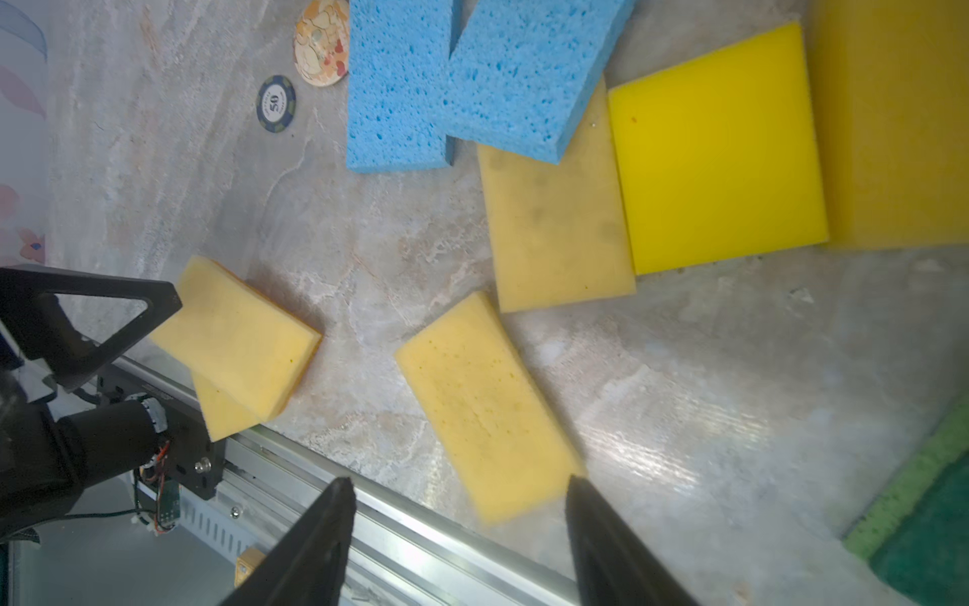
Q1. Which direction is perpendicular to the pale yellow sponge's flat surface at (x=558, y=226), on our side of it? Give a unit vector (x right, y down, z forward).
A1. (-0.33, 0.07, -0.94)

